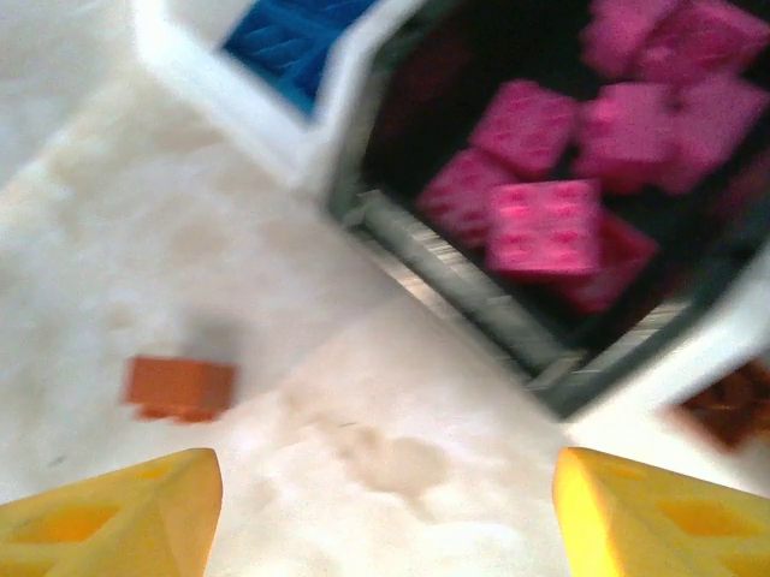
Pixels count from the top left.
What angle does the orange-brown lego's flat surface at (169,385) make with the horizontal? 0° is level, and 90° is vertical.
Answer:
1°.
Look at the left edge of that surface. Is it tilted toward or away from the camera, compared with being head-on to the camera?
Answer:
Away.
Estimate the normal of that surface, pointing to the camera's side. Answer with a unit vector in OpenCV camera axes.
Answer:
x=-0.17, y=-0.23, z=-0.96
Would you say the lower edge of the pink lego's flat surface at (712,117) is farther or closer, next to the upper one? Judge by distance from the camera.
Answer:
Closer.
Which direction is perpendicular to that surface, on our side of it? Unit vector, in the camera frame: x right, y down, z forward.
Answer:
x=-0.17, y=-0.25, z=-0.95
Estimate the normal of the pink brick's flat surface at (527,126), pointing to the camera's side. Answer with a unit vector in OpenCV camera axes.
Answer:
x=-0.17, y=-0.22, z=-0.96
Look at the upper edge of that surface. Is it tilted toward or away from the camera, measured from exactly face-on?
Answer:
Away.
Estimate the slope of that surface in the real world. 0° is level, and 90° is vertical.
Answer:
2°.
